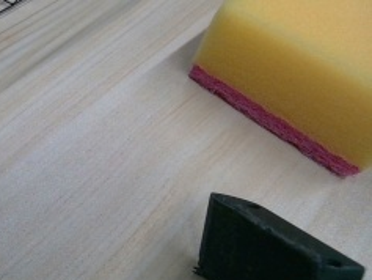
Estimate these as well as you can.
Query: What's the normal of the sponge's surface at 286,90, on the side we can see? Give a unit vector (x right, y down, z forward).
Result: x=-0.50, y=0.47, z=-0.73
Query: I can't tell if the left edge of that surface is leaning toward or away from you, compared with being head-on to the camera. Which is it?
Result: Away from me
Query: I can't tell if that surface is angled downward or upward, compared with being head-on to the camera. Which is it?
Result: Downward
